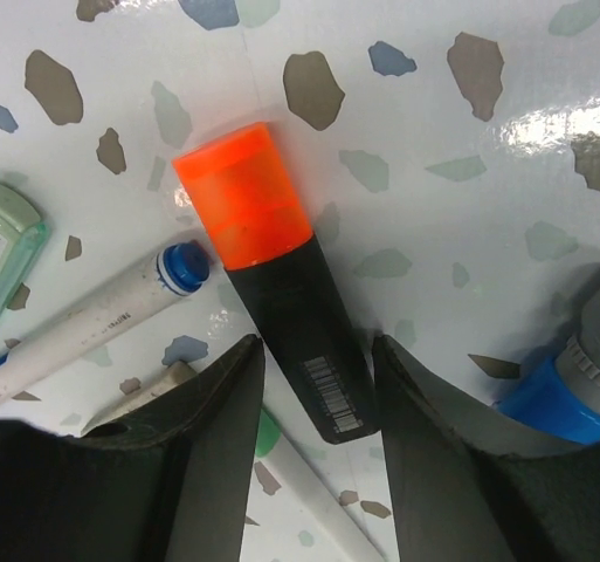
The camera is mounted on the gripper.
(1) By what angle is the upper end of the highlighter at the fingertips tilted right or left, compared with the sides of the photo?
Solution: 24 degrees left
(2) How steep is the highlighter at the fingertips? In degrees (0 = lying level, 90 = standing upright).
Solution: 0 degrees
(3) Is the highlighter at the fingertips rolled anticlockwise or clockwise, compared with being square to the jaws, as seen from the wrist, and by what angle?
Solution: 22 degrees anticlockwise
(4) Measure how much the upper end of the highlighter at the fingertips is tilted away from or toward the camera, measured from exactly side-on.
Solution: 27 degrees toward
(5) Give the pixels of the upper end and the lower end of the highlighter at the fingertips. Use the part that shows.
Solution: x=220, y=138 and x=356, y=440
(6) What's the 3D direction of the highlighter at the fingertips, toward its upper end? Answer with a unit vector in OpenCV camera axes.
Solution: (-0.36, -0.85, -0.39)
